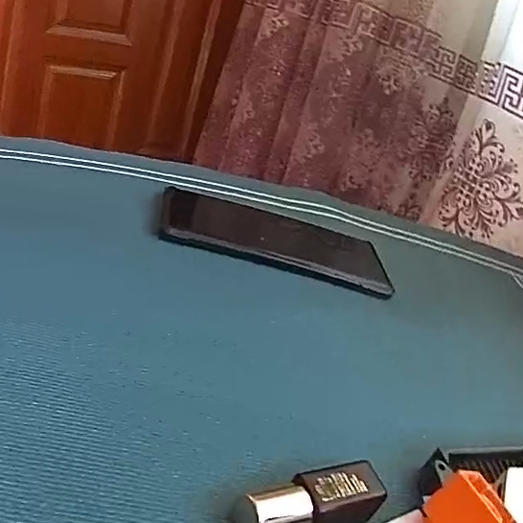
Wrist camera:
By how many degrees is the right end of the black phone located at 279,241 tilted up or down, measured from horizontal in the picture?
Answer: 16 degrees down
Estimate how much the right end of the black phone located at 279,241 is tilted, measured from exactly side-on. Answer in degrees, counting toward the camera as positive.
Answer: -15
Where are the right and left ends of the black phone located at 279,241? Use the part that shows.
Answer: 398,279 and 157,210
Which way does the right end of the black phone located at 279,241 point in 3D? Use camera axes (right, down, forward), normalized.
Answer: [0.94, 0.25, 0.22]
